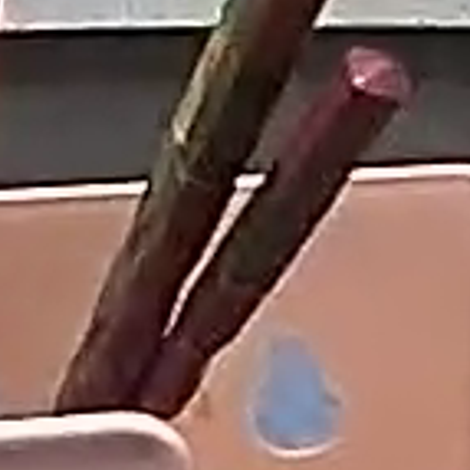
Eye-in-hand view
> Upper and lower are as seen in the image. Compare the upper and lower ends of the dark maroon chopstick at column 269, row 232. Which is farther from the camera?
Lower
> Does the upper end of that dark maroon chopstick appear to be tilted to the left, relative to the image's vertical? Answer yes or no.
No
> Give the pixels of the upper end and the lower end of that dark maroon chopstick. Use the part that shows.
column 391, row 54 and column 147, row 410
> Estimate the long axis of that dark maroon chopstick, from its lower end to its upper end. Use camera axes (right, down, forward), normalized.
[0.37, -0.56, -0.74]
